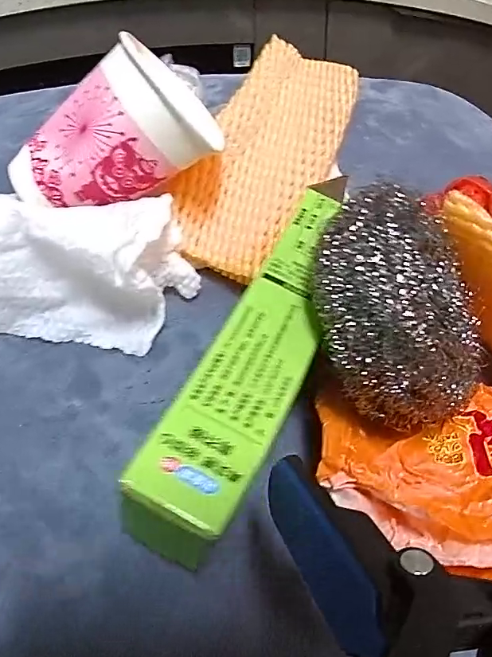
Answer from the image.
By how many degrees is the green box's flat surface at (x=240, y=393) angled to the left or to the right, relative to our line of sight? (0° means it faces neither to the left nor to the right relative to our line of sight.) 15° to the right
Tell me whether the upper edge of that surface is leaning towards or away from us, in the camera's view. away from us
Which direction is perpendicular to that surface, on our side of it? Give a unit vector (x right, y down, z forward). [0.22, -0.60, -0.77]
